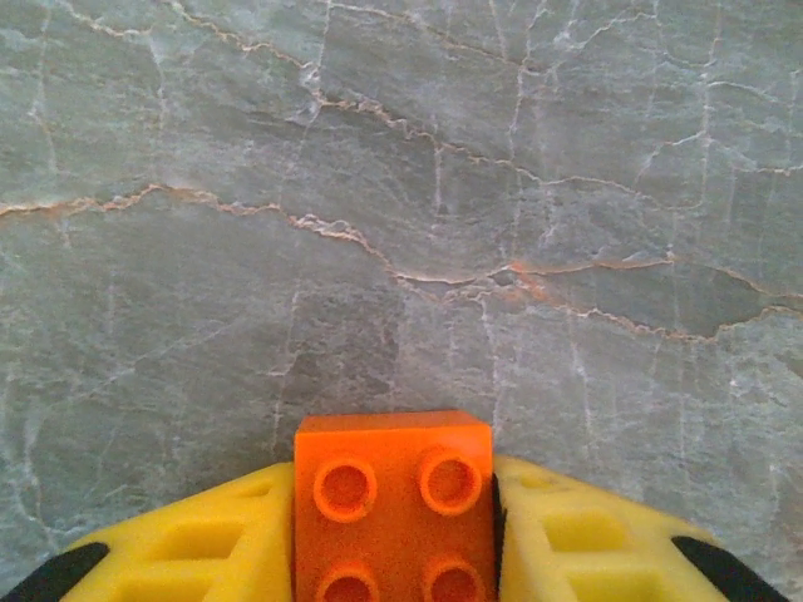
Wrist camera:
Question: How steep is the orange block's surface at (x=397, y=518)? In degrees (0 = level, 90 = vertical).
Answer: 3°

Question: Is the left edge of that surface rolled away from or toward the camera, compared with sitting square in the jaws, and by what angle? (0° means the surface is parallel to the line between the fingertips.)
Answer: Toward by 7°

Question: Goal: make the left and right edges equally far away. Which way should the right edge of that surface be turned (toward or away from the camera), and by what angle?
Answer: Turn it toward the camera by 6°

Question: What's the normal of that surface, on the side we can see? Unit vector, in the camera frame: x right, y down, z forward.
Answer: (0.10, -0.09, -0.99)

